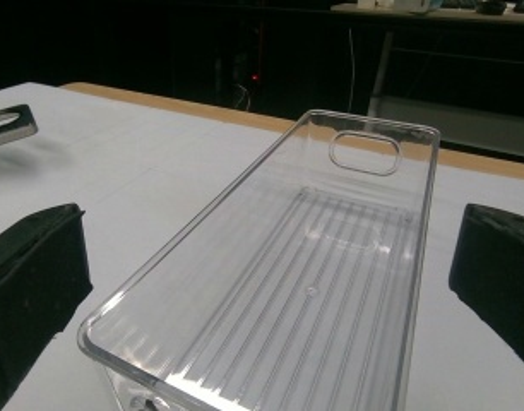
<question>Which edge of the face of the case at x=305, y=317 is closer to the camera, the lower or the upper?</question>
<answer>lower</answer>
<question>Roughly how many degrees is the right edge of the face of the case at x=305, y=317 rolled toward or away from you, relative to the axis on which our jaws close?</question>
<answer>1 degree away</answer>
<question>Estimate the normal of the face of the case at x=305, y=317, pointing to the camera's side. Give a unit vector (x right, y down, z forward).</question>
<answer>[0.06, -0.83, -0.55]</answer>
